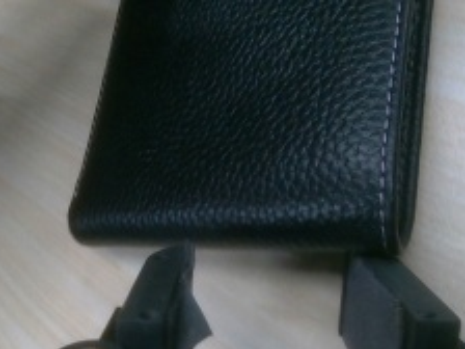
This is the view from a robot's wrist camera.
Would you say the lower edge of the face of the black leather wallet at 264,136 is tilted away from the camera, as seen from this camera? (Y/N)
N
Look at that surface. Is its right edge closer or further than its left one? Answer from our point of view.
closer
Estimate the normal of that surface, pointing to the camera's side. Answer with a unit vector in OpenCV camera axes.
(-0.47, -0.35, -0.81)
